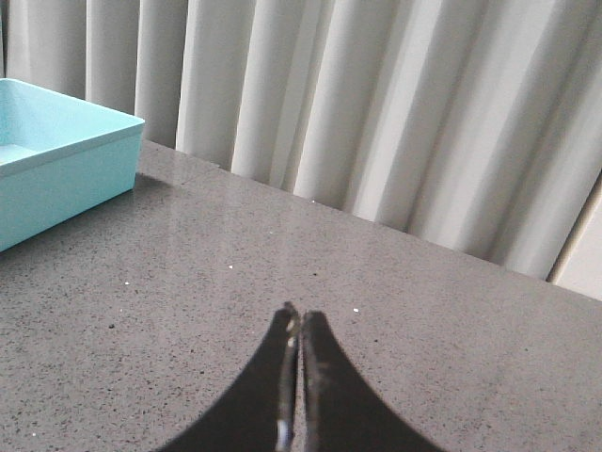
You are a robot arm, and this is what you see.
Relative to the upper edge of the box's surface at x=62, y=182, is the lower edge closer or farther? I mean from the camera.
farther
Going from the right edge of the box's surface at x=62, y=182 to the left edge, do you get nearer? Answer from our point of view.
yes
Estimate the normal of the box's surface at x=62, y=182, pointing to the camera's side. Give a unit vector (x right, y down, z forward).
(0.91, 0.38, -0.15)
